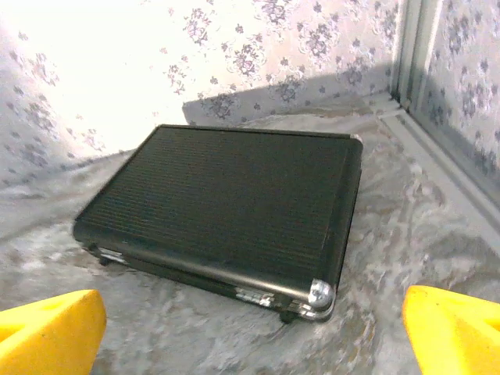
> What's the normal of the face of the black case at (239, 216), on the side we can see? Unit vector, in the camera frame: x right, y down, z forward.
[-0.21, -0.68, -0.70]
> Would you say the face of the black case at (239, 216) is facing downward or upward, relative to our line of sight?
upward
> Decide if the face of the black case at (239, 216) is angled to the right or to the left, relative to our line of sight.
to the left
